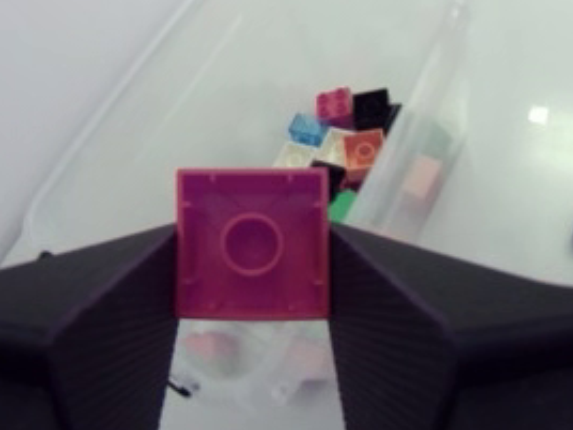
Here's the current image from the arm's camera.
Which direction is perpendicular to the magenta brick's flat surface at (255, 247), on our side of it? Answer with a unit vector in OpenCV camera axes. x=0.01, y=-0.07, z=-1.00
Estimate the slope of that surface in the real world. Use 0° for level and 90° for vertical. 31°
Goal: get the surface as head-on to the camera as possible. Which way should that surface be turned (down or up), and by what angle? 0°
